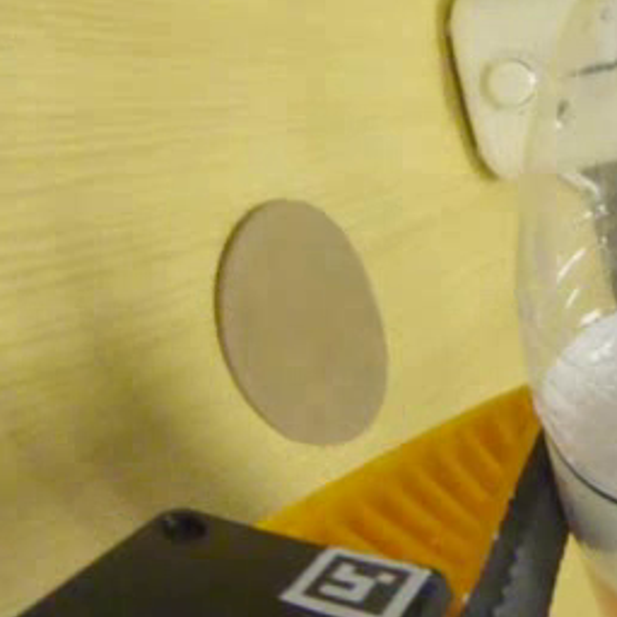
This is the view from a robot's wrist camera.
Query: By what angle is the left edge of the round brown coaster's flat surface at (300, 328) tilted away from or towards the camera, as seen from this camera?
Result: towards by 50 degrees
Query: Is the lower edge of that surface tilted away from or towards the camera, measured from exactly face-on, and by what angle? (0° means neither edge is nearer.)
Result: towards by 5 degrees
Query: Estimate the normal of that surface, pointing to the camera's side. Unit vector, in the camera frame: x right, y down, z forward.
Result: [0.78, -0.07, -0.63]
